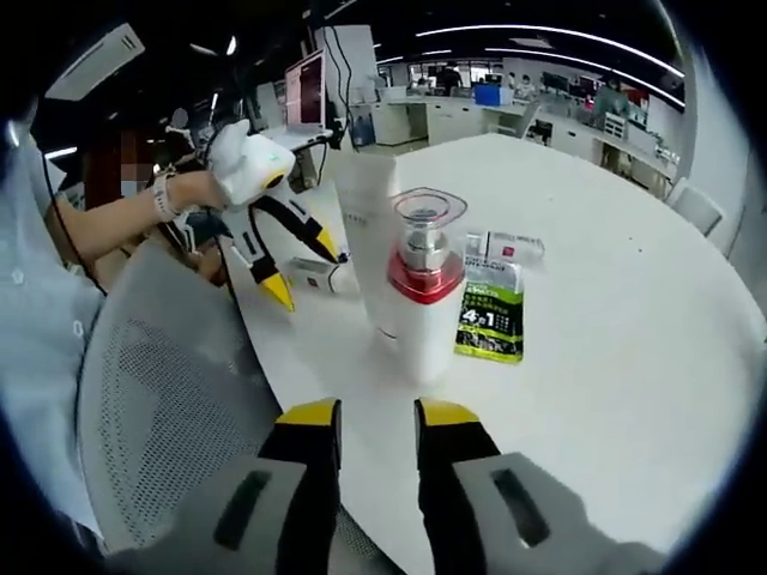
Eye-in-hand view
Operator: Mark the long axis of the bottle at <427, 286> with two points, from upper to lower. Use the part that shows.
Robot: <425, 188> and <424, 384>
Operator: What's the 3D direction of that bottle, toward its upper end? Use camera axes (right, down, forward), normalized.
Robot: x=-0.10, y=-0.78, z=-0.62
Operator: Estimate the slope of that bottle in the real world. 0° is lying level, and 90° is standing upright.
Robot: 83 deg.
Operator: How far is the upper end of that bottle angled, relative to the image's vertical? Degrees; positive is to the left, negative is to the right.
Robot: 0
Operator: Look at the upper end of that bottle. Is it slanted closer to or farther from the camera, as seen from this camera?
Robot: Closer to the camera.
